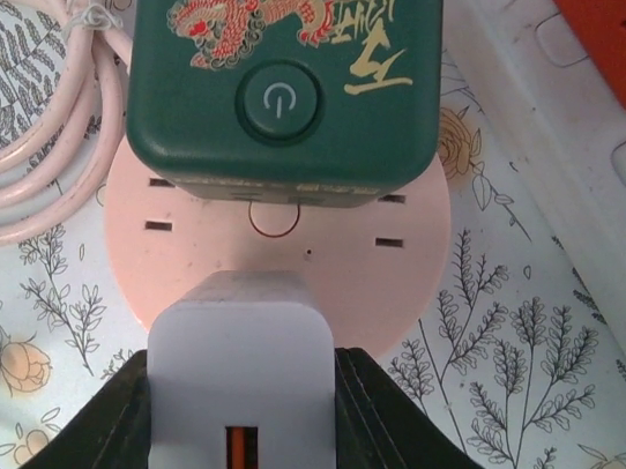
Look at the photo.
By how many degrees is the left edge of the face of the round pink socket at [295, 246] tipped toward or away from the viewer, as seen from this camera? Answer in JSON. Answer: {"direction": "toward", "degrees": 3}
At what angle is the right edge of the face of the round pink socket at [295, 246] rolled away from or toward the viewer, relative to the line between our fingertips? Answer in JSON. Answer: {"direction": "toward", "degrees": 1}
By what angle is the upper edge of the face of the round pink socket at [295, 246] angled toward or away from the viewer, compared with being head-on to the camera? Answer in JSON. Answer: {"direction": "toward", "degrees": 1}
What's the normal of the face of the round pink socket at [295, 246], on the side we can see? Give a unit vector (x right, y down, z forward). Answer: x=0.09, y=0.00, z=-1.00
